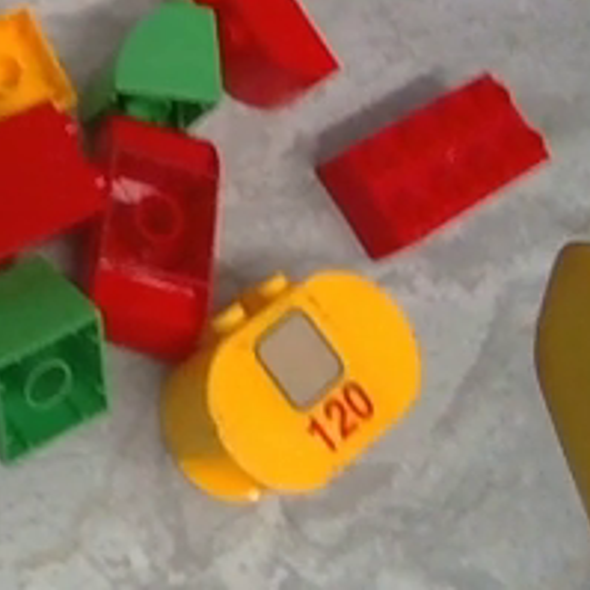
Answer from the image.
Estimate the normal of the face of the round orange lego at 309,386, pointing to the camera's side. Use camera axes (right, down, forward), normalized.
[0.45, -0.20, -0.87]

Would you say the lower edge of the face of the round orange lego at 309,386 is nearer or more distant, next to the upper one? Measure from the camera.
nearer

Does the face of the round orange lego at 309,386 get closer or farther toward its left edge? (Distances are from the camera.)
closer

